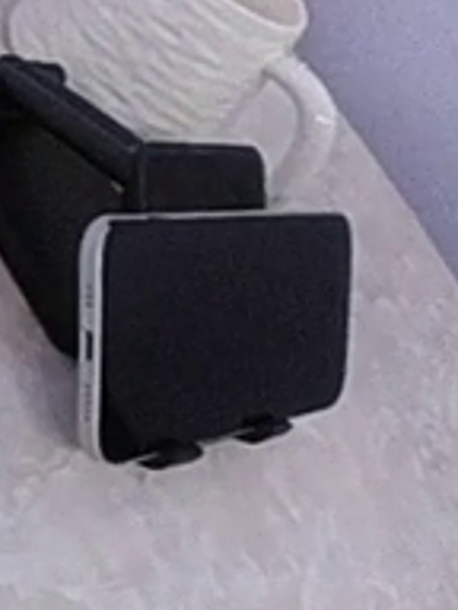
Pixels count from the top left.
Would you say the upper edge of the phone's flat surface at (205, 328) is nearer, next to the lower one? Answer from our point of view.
yes

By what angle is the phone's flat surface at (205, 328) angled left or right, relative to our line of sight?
54° right

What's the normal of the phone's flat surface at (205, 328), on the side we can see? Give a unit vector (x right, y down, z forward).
[0.82, 0.12, -0.57]

